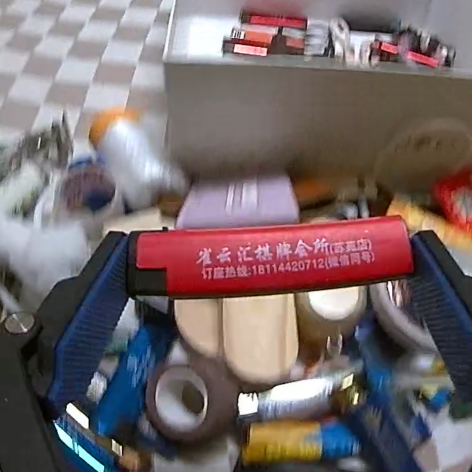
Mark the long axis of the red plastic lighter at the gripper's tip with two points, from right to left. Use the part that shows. (411, 241) and (124, 271)
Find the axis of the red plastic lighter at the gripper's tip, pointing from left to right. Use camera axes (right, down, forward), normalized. [1.00, -0.09, -0.02]
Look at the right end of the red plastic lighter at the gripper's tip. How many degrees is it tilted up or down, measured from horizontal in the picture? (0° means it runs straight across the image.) Up by 6°
